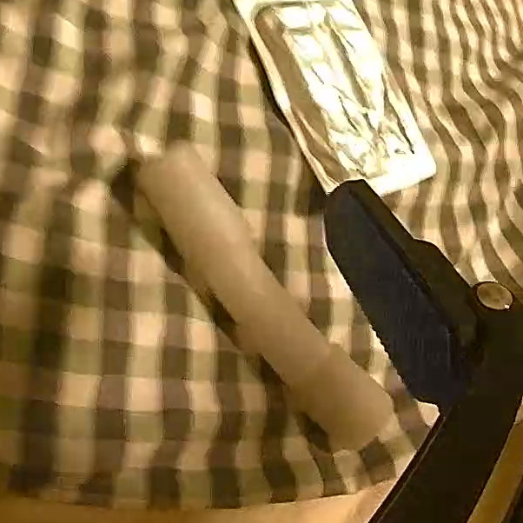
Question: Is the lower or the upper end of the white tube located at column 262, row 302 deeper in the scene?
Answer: lower

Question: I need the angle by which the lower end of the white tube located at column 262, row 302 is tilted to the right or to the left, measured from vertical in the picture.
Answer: right by 37°

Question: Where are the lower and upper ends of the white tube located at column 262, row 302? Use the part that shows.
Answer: column 369, row 442 and column 154, row 156

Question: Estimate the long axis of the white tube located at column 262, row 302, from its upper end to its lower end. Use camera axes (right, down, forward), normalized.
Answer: (0.59, 0.79, 0.16)

